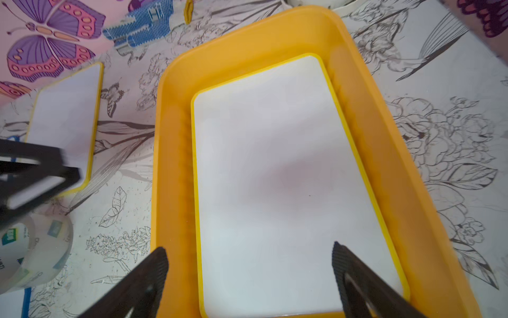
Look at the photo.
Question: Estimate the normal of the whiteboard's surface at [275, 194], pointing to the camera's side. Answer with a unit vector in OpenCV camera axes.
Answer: (-0.18, -0.27, -0.95)

